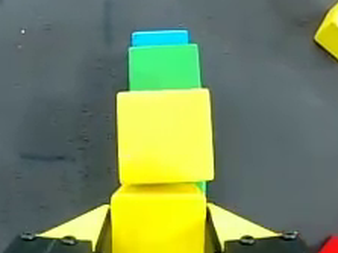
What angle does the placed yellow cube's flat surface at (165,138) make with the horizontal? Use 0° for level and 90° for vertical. 5 degrees.
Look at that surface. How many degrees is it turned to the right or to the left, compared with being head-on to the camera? To the left by 2 degrees.
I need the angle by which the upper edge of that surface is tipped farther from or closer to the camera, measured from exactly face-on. Closer to the camera by 2 degrees.
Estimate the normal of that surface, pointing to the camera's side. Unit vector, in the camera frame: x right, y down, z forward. [-0.02, 0.00, -1.00]
